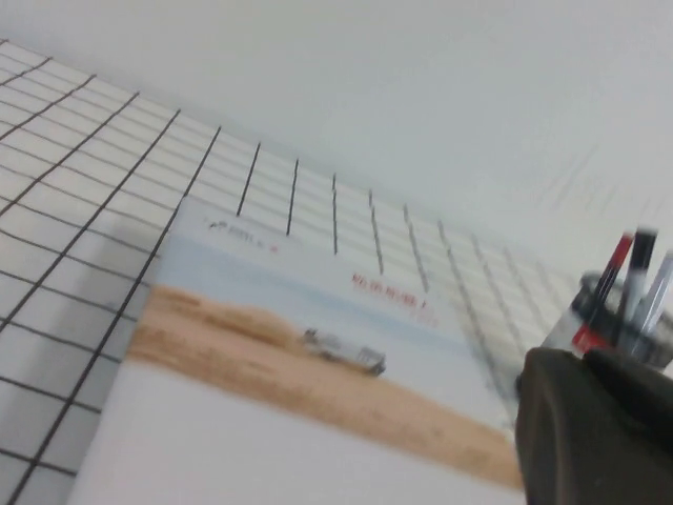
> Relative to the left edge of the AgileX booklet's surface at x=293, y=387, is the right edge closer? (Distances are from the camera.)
No.
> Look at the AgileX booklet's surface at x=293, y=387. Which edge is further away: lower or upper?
Upper.
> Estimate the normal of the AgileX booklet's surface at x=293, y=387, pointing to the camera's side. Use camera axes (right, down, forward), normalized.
(0.43, -0.81, -0.39)
